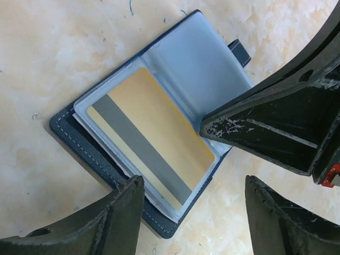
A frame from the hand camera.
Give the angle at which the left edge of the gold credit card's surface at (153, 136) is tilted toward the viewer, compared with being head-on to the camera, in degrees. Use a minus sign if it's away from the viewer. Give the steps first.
Normal (right, down, forward): [0.53, -0.22, -0.82]
Result: 29
